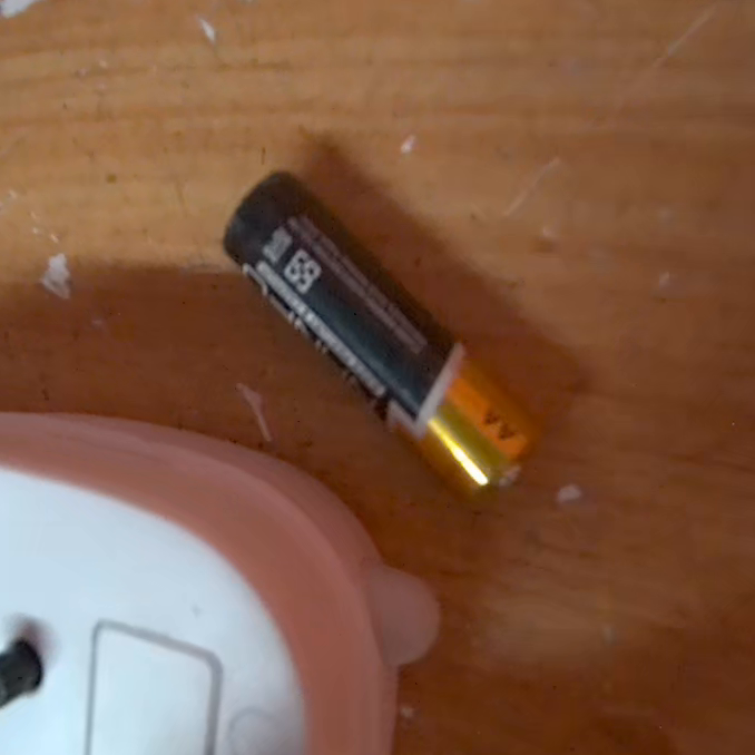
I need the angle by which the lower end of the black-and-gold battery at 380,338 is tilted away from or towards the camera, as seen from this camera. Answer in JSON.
{"direction": "towards", "degrees": 11}

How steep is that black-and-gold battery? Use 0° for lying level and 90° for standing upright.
1°.

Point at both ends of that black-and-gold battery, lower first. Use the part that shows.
518,476 and 243,201

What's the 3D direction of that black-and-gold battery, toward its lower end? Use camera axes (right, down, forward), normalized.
(0.72, 0.68, -0.16)

